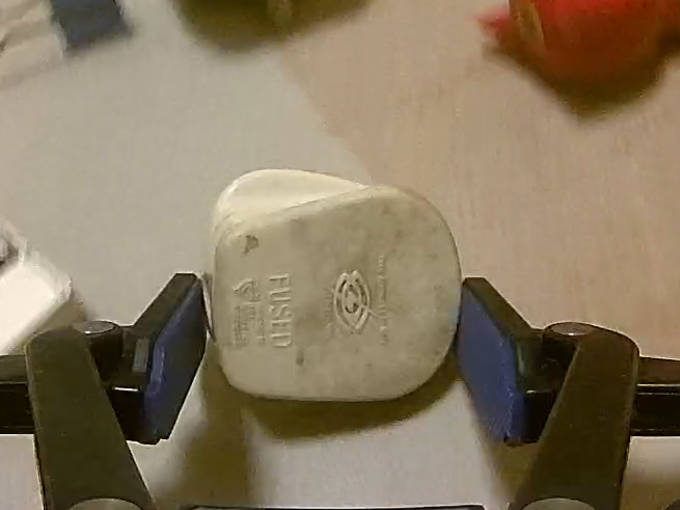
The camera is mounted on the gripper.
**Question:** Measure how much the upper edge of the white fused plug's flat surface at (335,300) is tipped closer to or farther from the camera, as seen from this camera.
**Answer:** 16 deg closer.

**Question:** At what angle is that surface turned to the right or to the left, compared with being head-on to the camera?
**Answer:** 5 deg right.

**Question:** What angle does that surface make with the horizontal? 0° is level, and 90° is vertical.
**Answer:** 47 deg.

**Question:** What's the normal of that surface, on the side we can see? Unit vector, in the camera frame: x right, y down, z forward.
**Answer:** [0.08, 0.23, -0.97]

